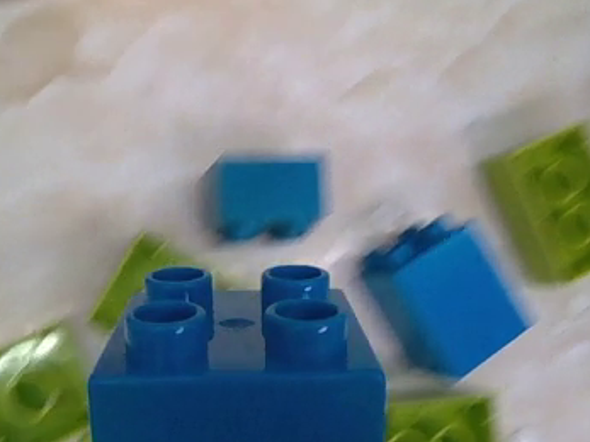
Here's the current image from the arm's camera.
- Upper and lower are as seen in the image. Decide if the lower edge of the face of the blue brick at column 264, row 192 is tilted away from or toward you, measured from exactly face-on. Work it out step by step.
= Normal (right, down, forward): x=0.26, y=-0.12, z=-0.96
Result: Toward me
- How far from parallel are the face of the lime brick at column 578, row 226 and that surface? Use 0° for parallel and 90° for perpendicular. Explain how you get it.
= Normal (right, down, forward): x=0.20, y=-0.15, z=-0.97
Other normal: x=0.26, y=-0.12, z=-0.96
Result: 4 deg
